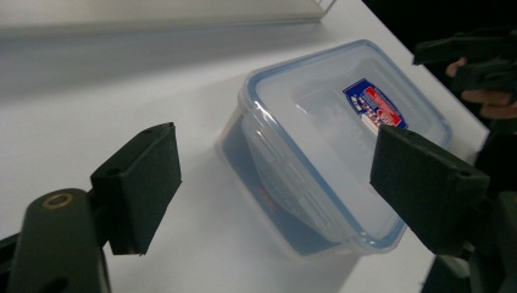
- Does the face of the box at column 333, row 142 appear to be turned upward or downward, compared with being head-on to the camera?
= up
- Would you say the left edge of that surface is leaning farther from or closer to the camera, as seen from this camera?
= closer
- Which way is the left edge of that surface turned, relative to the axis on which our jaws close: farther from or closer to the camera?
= closer
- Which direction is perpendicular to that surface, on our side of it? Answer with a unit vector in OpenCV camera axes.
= x=0.43, y=-0.48, z=-0.77
